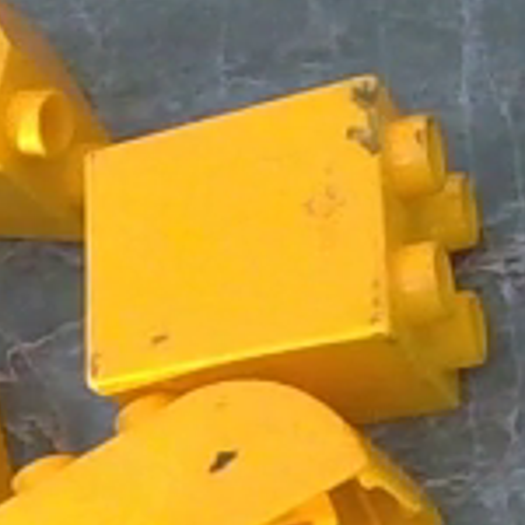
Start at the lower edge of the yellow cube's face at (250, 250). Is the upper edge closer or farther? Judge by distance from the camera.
farther

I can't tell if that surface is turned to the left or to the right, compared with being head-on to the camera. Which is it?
to the left

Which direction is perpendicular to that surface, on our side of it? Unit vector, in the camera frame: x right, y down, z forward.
(-0.38, -0.36, -0.85)

